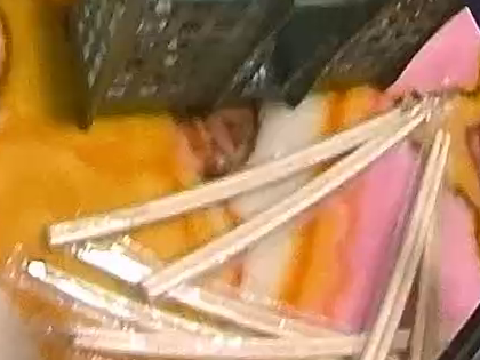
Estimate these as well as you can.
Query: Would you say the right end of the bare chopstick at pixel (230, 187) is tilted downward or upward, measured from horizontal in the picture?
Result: Up.
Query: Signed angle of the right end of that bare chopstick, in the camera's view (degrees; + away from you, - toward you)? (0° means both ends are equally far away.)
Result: 30
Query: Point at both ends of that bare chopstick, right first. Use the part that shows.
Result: (408, 111) and (45, 238)
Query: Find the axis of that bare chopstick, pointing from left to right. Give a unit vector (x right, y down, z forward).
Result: x=0.82, y=-0.31, z=0.48
